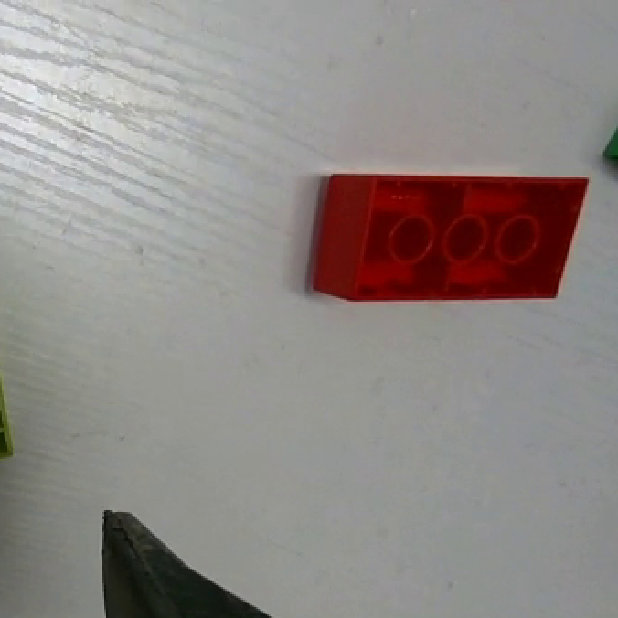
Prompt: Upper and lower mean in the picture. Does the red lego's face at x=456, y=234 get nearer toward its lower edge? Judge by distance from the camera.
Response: No

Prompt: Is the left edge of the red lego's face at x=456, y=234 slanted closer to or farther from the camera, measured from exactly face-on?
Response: Closer to the camera

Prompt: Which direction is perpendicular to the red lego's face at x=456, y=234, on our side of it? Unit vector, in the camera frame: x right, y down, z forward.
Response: [0.48, 0.29, -0.83]

